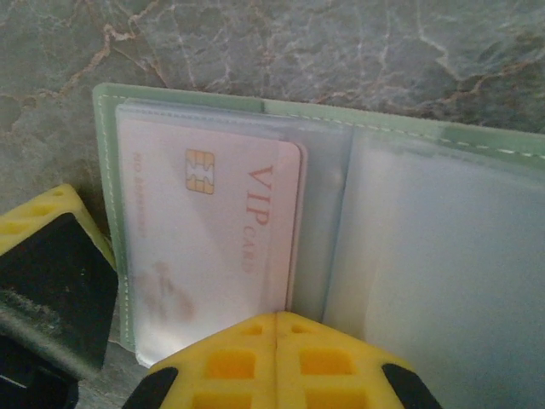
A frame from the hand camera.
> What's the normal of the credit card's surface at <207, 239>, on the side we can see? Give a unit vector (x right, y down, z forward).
(-0.43, 0.24, -0.87)
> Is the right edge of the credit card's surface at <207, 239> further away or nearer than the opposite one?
nearer
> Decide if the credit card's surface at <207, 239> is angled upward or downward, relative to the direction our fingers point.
up
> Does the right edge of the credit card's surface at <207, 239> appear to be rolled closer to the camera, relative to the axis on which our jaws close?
yes
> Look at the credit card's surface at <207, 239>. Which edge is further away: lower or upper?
lower
